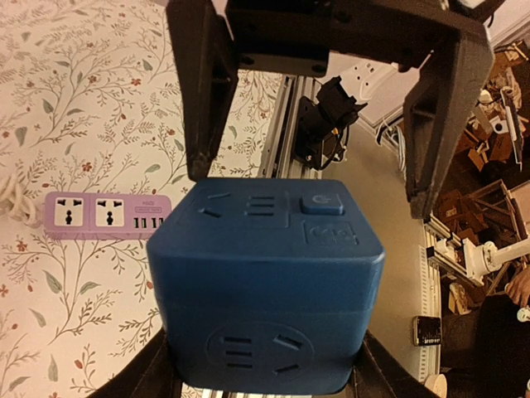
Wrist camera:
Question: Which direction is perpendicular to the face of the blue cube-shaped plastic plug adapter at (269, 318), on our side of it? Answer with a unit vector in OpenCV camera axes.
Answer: [-0.06, 0.35, -0.93]

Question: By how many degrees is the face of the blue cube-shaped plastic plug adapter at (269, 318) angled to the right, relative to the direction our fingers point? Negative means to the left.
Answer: -3

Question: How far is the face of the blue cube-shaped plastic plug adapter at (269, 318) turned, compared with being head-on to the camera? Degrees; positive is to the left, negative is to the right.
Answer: 3

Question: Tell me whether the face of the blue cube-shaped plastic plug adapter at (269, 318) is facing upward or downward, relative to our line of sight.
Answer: downward

